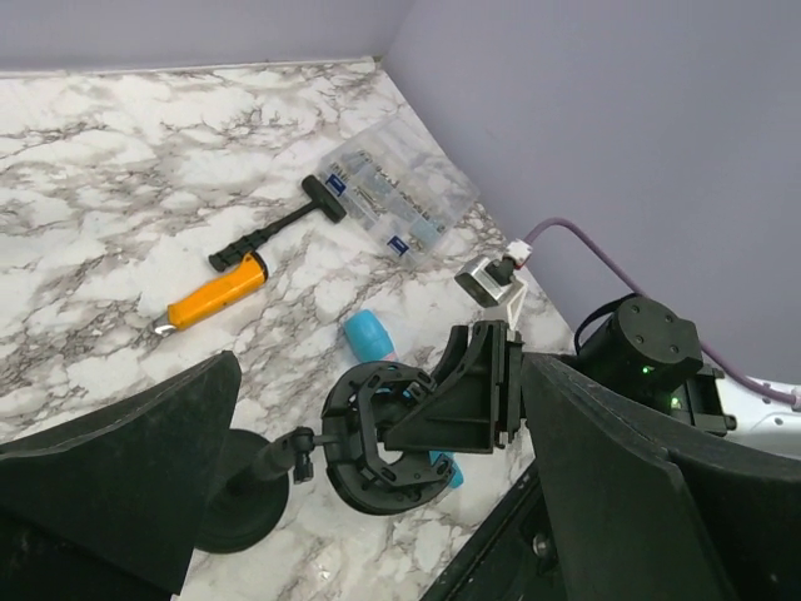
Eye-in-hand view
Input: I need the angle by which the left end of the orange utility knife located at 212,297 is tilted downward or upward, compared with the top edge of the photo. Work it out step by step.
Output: Ends: left 154,331; right 266,266
Result: 30 degrees down.
